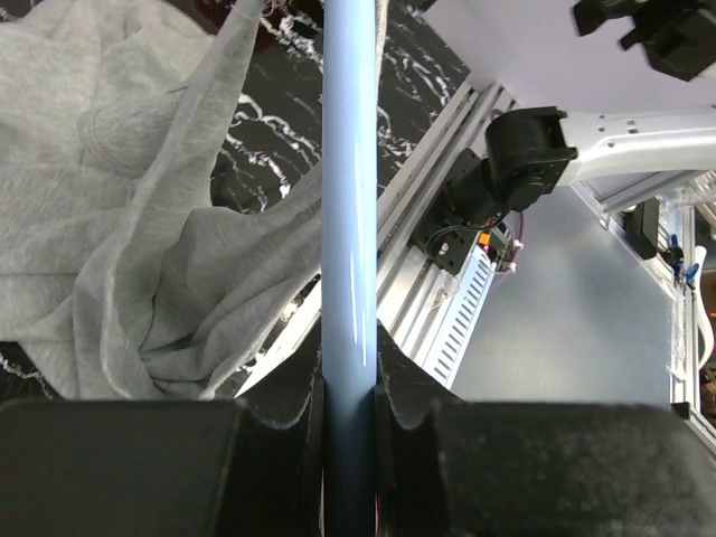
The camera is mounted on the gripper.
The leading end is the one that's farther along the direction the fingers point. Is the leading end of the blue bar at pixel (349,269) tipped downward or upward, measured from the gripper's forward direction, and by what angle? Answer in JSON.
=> {"direction": "up", "degrees": 35}
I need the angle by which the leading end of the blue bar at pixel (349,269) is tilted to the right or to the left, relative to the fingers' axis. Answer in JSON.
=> {"direction": "left", "degrees": 1}
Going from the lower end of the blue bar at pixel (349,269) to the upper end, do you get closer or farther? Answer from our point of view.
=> farther
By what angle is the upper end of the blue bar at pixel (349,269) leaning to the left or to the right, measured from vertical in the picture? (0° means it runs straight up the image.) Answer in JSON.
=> {"direction": "none", "degrees": 0}
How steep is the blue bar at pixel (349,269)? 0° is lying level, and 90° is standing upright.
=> 15 degrees
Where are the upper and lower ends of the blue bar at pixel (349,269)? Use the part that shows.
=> (350,0) and (349,536)
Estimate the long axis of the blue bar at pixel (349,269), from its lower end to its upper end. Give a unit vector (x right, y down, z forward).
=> [0.00, -0.99, 0.11]
